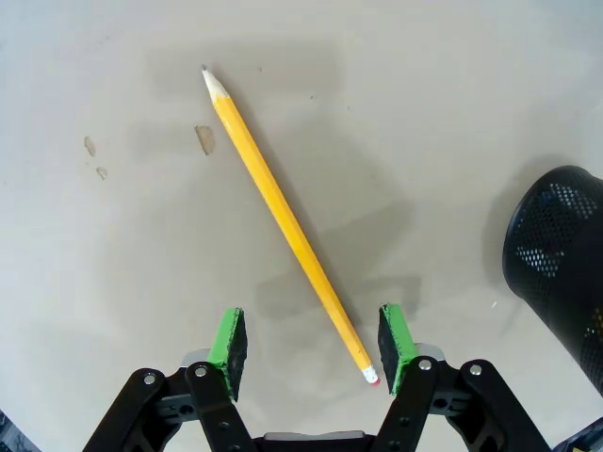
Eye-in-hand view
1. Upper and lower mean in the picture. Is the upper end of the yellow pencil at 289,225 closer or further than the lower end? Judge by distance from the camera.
Closer
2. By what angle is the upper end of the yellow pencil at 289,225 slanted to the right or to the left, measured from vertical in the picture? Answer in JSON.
{"direction": "left", "degrees": 29}
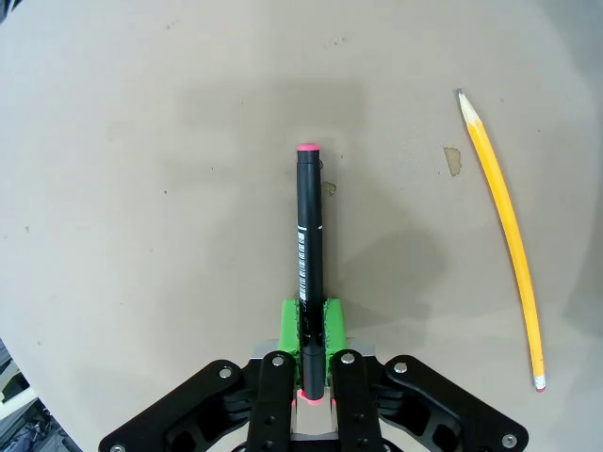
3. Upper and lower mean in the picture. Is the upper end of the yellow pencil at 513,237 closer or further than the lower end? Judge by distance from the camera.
Closer
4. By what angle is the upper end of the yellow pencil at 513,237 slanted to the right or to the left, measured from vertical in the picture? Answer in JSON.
{"direction": "left", "degrees": 15}
